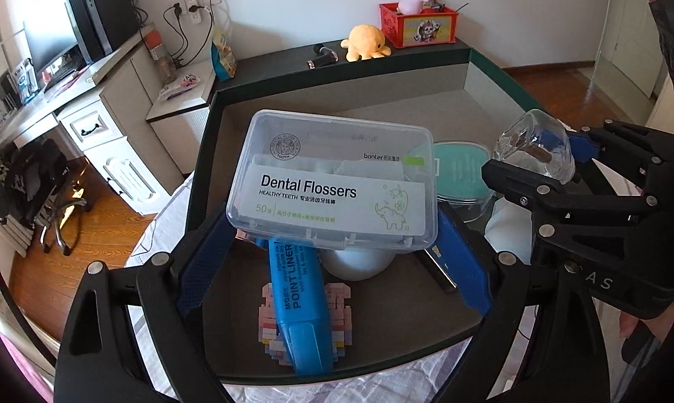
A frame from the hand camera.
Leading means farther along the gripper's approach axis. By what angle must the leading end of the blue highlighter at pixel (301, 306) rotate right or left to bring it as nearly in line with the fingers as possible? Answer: Turn it right by 15 degrees.
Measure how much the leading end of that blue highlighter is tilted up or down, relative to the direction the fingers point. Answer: Up by 32 degrees.
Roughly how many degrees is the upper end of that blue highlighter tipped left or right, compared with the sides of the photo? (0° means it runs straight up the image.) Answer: Left by 12 degrees.
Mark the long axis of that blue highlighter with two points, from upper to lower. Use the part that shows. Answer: (288, 236) and (318, 374)
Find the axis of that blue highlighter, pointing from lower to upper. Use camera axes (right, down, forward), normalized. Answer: [-0.23, -0.86, 0.45]
